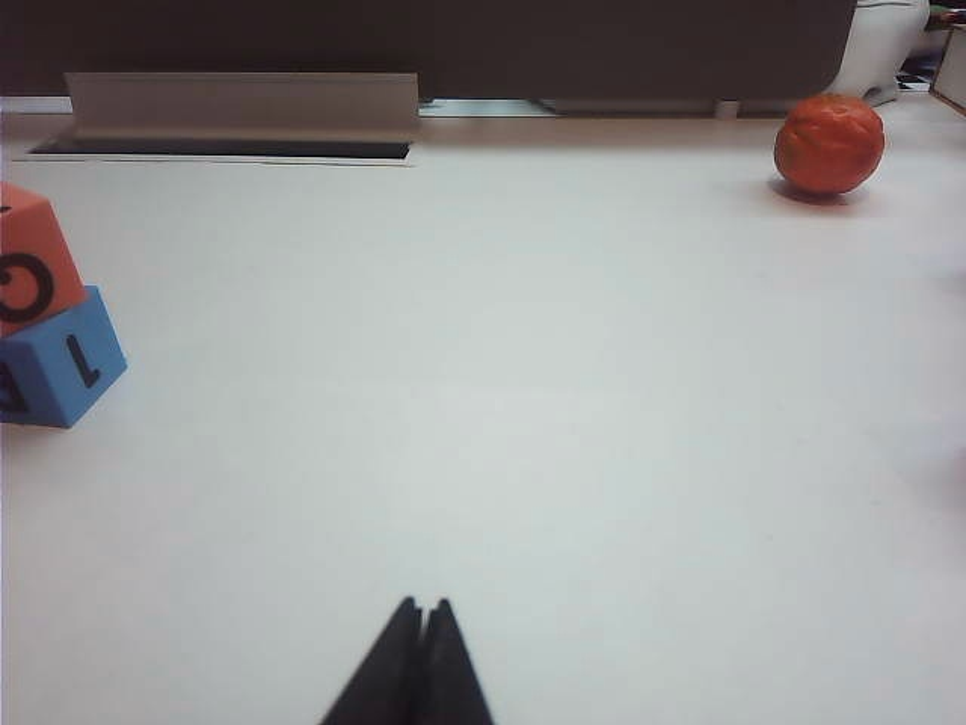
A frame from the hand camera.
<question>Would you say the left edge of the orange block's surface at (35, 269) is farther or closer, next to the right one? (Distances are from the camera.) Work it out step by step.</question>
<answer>Normal (right, down, forward): (0.87, 0.30, -0.39)
Result: closer</answer>
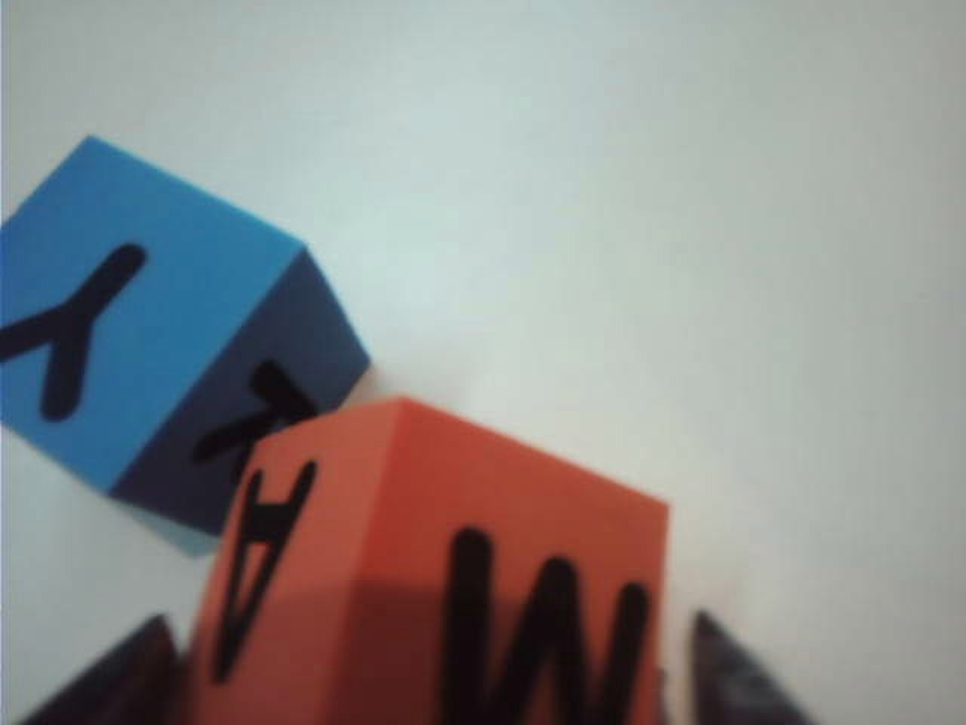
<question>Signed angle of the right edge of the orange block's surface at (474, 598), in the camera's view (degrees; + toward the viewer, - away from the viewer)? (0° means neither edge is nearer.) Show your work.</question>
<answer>Normal (right, down, forward): (0.55, -0.30, -0.78)
Result: -33</answer>
